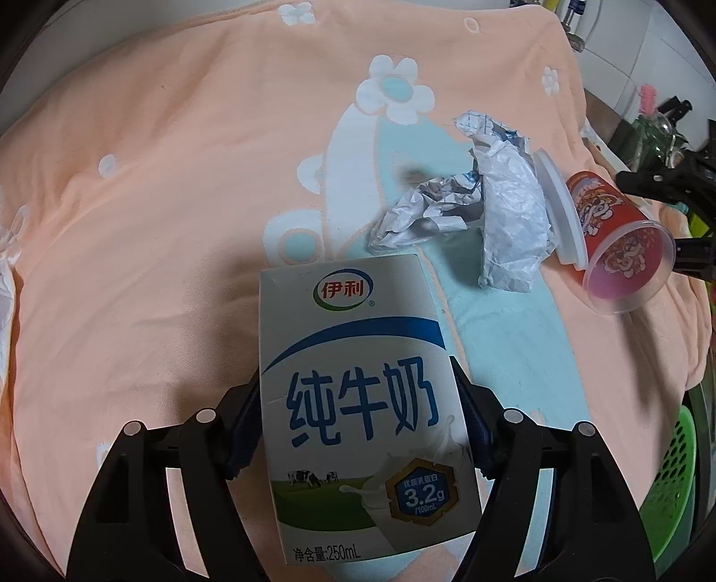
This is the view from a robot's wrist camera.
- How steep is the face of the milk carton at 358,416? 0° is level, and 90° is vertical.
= 7 degrees
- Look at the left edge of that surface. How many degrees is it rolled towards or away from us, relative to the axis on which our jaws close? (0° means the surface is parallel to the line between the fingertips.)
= 1 degree away
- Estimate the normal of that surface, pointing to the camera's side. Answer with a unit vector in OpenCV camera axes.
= (-0.01, -0.52, -0.86)
